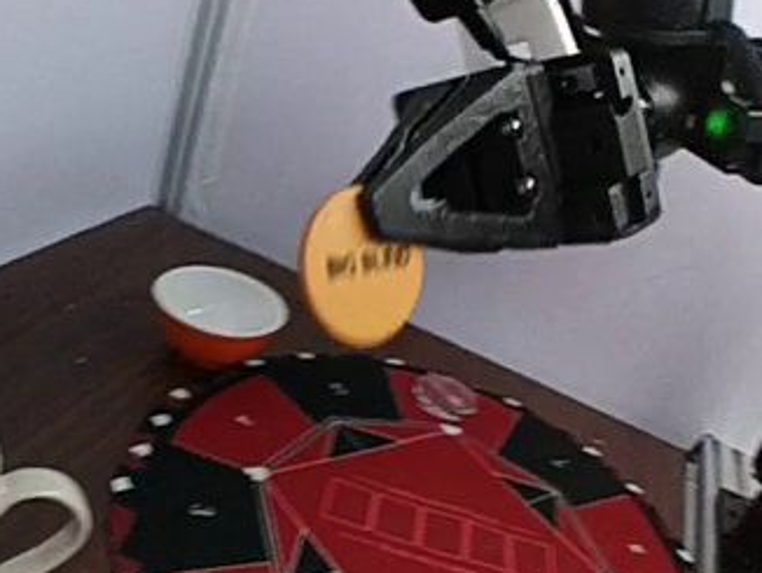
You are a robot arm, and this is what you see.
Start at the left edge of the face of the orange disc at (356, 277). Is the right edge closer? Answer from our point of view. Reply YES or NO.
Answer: NO
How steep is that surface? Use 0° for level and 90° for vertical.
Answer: 67°
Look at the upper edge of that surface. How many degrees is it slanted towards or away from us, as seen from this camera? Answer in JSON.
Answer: {"direction": "towards", "degrees": 8}
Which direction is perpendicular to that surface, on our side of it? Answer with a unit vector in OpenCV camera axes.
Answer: [0.62, 0.12, -0.77]
